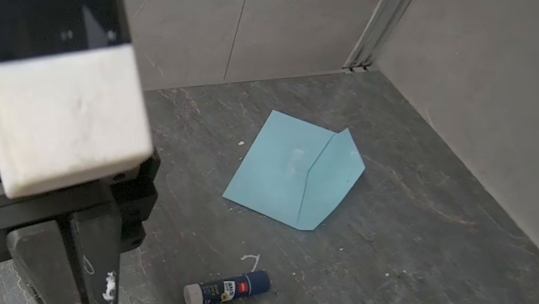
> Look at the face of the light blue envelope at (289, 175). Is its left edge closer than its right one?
Yep
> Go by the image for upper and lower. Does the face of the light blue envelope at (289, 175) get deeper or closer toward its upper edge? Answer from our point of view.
Deeper
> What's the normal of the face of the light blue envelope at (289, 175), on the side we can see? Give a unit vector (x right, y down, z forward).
x=0.27, y=-0.76, z=-0.60
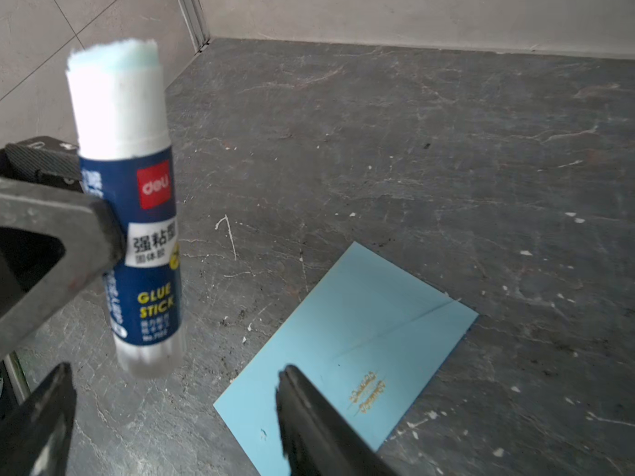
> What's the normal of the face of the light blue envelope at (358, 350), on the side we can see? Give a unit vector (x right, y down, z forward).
x=-0.07, y=-0.52, z=-0.85
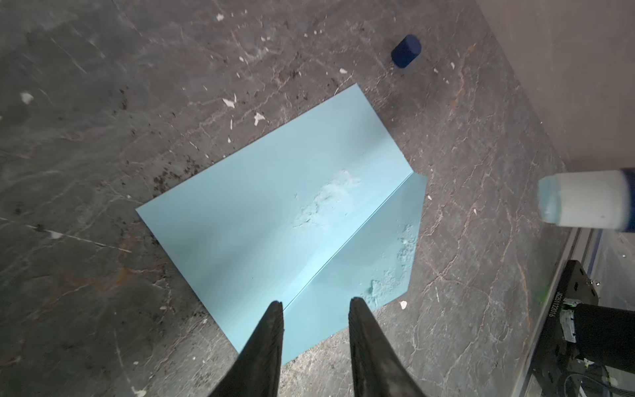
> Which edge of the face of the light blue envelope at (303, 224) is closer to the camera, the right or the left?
Left
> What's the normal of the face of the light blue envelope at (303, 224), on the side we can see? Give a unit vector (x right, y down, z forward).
x=0.41, y=-0.18, z=-0.90
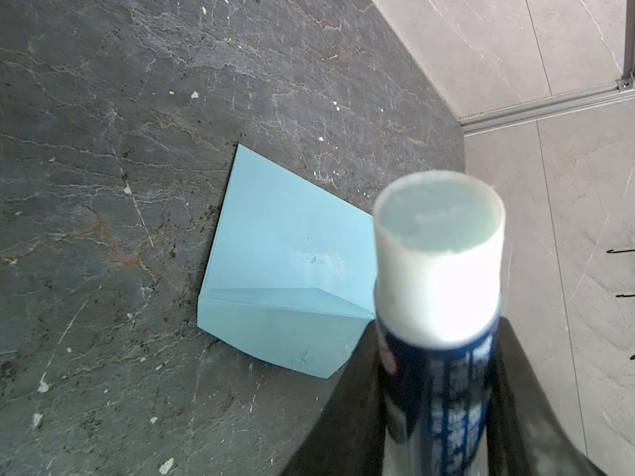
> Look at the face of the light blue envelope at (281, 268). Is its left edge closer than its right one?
Yep
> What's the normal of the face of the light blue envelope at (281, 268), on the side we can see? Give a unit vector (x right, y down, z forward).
x=0.76, y=-0.10, z=-0.64
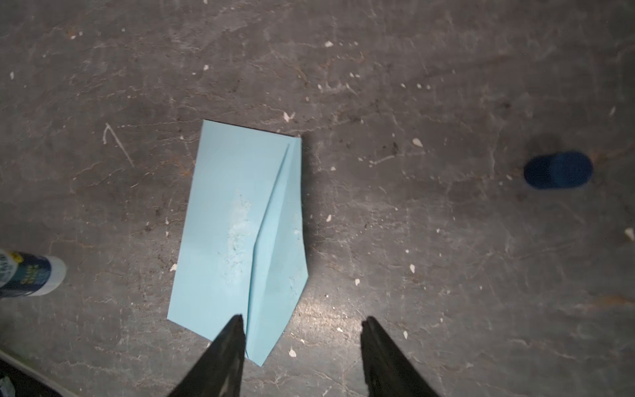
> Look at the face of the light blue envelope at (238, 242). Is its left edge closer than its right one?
Nope
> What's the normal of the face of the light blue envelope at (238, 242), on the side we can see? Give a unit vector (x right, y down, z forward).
x=-0.18, y=0.01, z=-0.98
